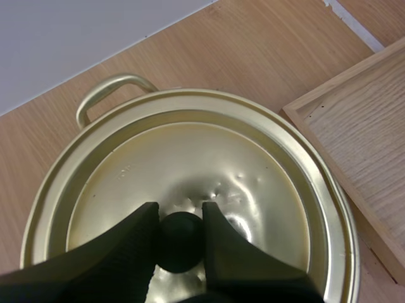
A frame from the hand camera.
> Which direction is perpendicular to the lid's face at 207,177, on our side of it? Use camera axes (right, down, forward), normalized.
(-0.04, -0.13, -0.99)
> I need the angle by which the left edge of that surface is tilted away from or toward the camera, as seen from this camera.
Away by 1 deg
